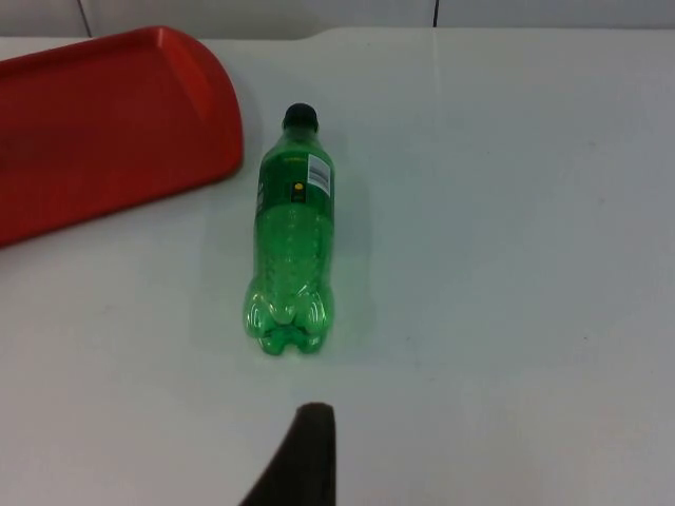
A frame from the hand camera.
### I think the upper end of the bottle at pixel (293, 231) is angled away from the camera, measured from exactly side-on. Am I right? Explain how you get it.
Ends: upper (298, 103); lower (289, 355)
Axis, lower to upper (right, down, forward): x=-0.01, y=-0.81, z=0.58
Result: Yes

